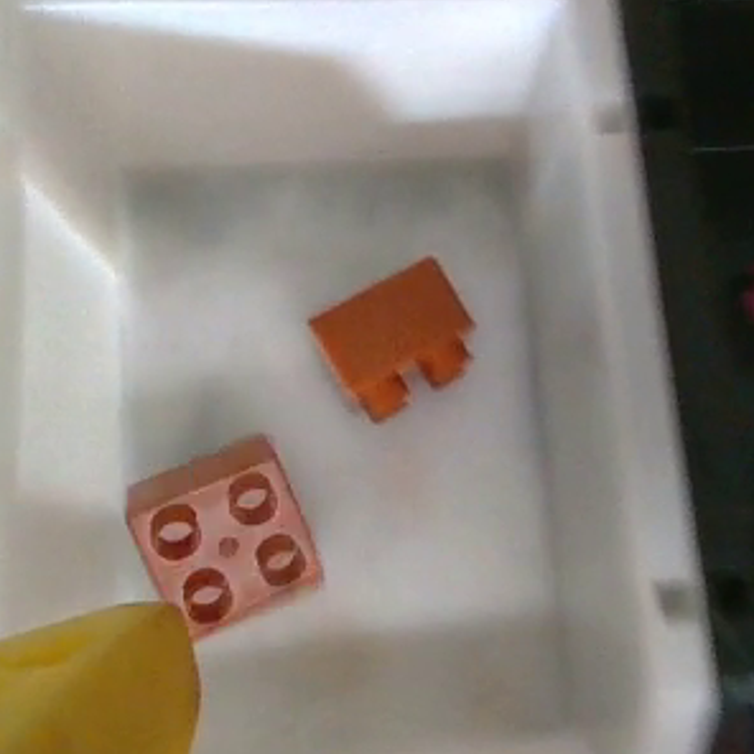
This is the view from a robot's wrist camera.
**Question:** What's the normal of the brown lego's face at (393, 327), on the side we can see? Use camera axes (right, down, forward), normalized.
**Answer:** x=0.01, y=-0.19, z=-0.98

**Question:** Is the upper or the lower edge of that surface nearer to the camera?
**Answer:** the lower edge

